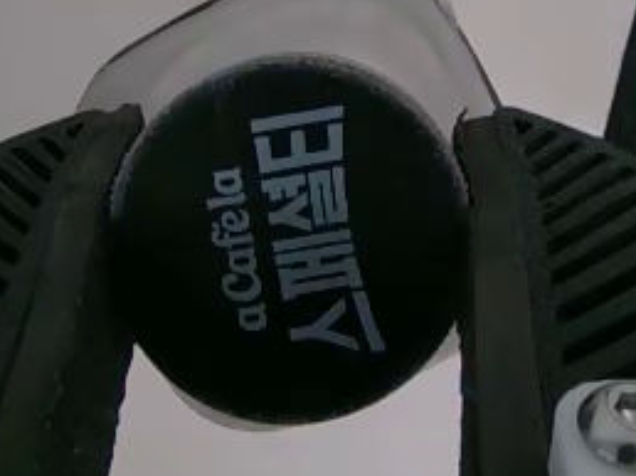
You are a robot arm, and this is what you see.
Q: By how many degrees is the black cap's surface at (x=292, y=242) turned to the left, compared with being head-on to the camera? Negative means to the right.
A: 5
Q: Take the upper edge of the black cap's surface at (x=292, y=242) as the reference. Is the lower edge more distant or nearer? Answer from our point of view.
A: More distant
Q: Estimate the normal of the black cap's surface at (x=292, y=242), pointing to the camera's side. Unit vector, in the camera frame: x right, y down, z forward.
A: (-0.05, 0.36, -0.93)
